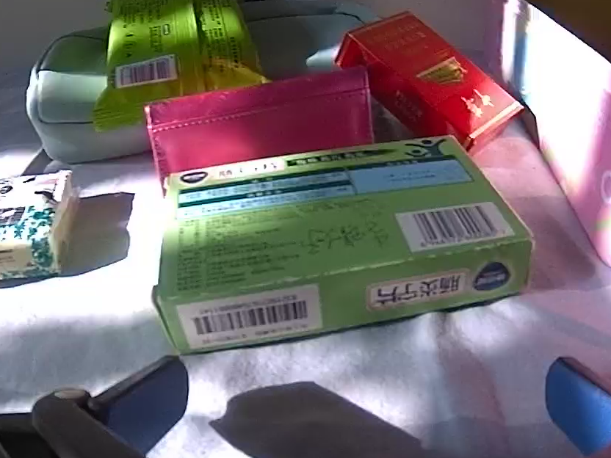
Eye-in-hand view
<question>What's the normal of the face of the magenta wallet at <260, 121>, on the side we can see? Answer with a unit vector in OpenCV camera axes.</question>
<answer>x=0.18, y=0.23, z=-0.96</answer>
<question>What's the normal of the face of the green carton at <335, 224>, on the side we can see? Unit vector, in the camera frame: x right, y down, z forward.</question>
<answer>x=-0.08, y=-0.78, z=-0.62</answer>
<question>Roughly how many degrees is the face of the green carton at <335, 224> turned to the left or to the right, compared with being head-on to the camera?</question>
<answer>4 degrees left</answer>
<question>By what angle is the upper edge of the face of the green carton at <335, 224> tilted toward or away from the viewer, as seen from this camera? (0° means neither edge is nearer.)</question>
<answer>52 degrees away</answer>
